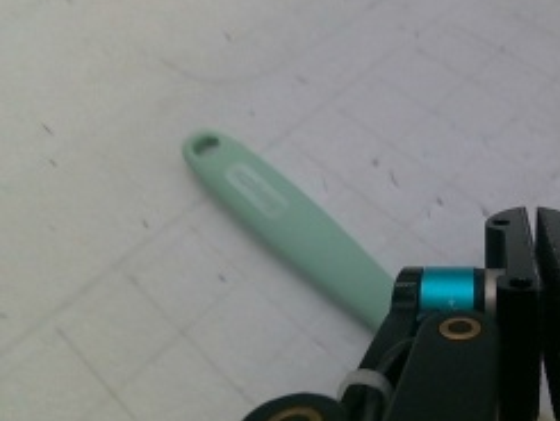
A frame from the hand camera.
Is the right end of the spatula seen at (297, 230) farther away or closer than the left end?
Closer
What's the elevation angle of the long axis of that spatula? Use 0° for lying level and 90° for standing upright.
1°
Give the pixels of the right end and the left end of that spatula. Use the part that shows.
(391, 312) and (191, 136)
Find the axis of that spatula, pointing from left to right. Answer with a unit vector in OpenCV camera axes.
x=0.57, y=0.54, z=-0.62
